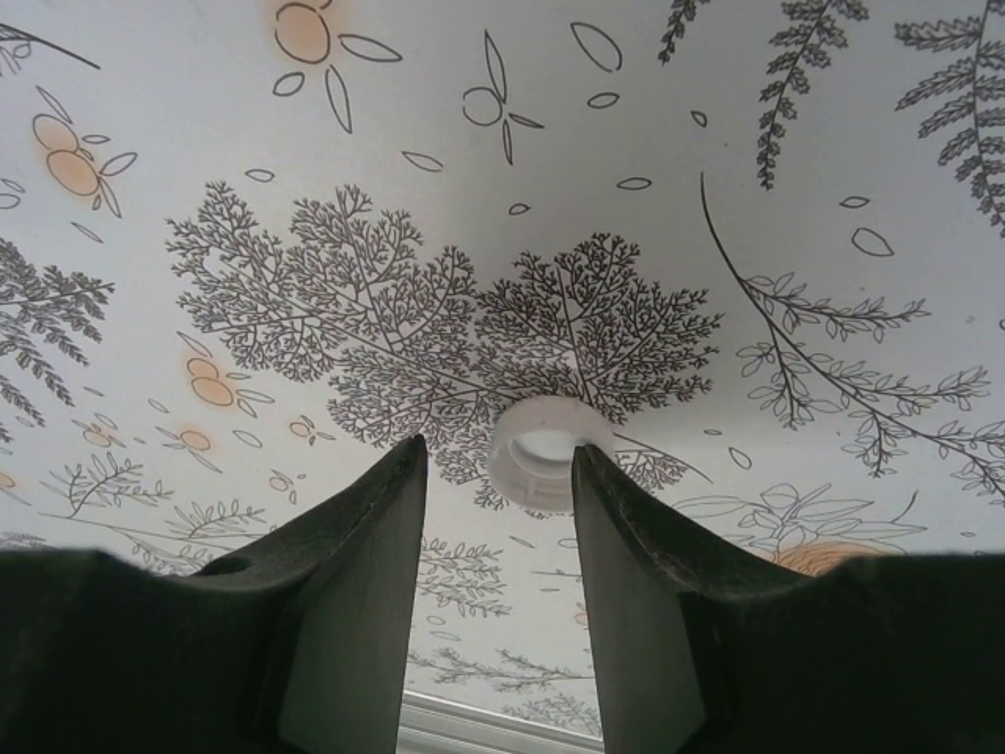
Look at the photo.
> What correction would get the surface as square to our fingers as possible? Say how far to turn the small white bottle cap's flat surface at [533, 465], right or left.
Turn it 8 deg right
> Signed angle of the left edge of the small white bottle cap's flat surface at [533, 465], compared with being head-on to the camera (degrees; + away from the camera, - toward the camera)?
8
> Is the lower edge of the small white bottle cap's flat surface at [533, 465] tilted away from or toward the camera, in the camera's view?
Away
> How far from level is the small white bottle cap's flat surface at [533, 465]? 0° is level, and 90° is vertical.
7 deg
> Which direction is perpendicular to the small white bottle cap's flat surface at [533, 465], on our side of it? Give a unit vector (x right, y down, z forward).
[-0.14, 0.55, -0.82]
